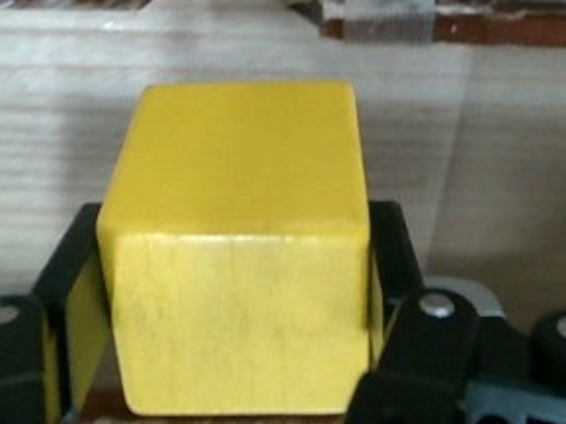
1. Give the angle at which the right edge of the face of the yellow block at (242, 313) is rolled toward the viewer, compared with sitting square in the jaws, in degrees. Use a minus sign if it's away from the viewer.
3
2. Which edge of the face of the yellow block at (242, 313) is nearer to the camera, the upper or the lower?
the upper edge
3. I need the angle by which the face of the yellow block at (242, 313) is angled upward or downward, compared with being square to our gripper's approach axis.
downward by 13°
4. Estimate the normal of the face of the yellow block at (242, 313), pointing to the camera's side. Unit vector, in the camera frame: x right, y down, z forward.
(-0.04, 0.62, -0.79)
